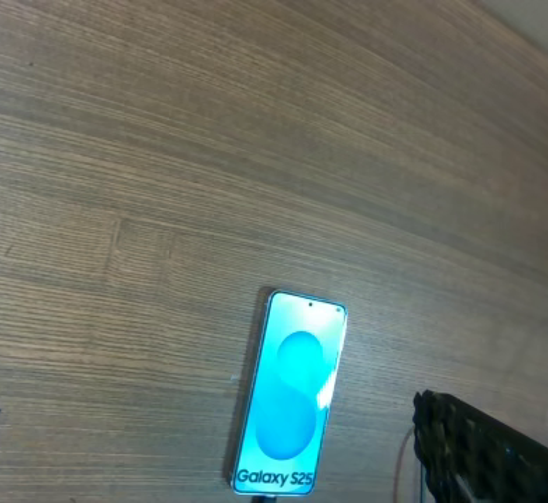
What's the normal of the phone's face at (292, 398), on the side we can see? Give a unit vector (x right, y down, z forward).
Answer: x=0.49, y=-0.02, z=-0.87
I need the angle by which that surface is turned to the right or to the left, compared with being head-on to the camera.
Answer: 32 degrees to the right
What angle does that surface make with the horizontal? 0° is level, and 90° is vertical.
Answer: 2 degrees
